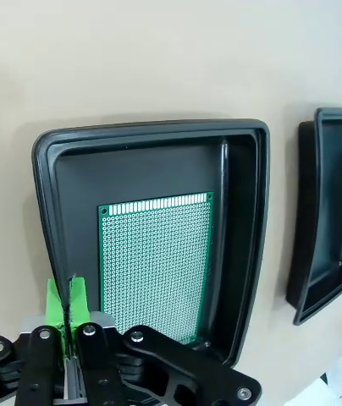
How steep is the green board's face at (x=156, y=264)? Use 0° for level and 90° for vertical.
1°
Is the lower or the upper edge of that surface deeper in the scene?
lower
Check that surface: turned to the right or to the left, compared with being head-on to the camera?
right
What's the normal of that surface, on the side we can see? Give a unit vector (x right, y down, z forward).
(0.51, 0.25, -0.82)
